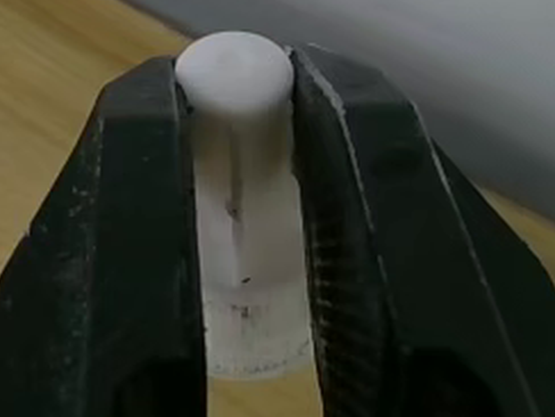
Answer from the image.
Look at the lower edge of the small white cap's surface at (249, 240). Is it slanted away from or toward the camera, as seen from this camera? Away from the camera
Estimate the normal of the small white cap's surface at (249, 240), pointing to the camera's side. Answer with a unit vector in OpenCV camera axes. [0.17, 0.65, -0.74]
